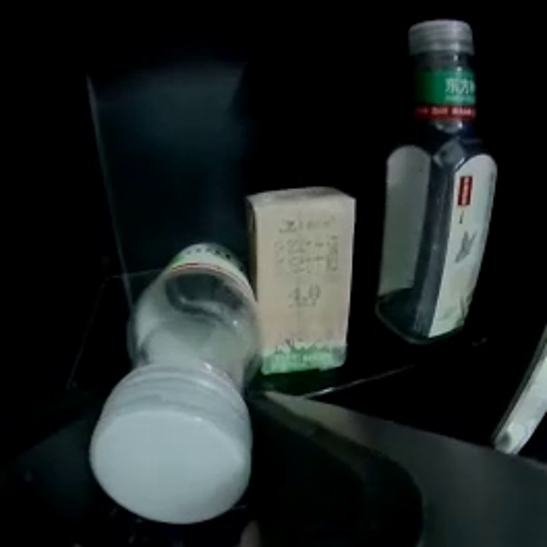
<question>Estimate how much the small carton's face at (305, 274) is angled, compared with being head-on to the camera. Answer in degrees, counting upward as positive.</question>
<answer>-26</answer>
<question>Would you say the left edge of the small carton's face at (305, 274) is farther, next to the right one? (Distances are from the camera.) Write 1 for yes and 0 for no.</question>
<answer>0</answer>
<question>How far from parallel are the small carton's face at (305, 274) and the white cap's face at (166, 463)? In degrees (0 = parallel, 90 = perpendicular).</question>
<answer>12 degrees</answer>
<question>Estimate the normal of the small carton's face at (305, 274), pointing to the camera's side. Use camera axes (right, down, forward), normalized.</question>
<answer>(0.17, 0.43, -0.89)</answer>
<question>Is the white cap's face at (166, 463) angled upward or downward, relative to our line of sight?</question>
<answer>downward</answer>
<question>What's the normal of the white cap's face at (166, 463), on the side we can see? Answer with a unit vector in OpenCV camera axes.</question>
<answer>(0.20, 0.23, -0.95)</answer>
